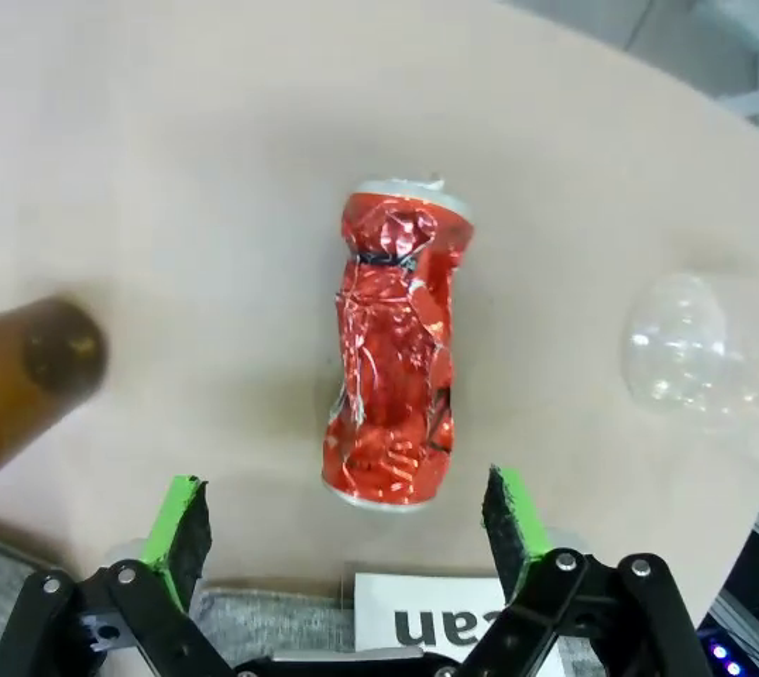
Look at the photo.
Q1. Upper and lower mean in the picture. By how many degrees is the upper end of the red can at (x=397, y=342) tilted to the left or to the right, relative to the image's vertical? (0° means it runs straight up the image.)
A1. 4° right

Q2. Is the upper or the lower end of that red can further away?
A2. Lower

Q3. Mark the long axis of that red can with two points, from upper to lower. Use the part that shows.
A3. (x=407, y=178) and (x=383, y=505)

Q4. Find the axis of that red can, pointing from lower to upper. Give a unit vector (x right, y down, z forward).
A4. (0.06, -0.98, -0.19)

